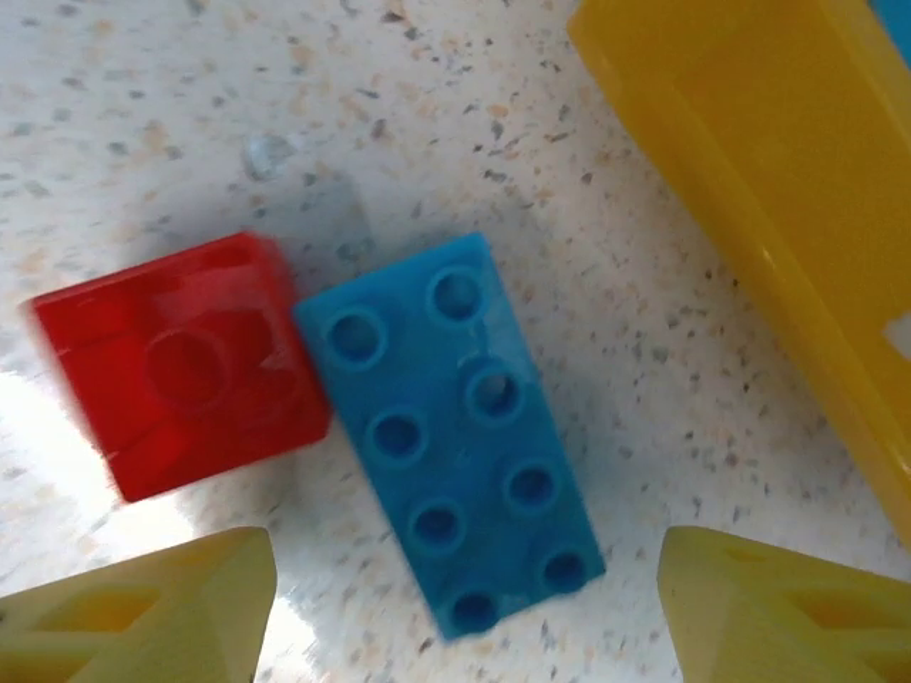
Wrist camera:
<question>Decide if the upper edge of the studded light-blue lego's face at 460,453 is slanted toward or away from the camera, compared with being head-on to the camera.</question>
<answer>toward</answer>
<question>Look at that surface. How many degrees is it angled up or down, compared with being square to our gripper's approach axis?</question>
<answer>17° up</answer>
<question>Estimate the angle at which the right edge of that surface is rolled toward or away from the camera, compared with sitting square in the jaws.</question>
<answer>7° away</answer>
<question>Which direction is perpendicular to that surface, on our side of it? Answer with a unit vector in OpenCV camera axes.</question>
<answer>[0.12, 0.15, -0.98]</answer>
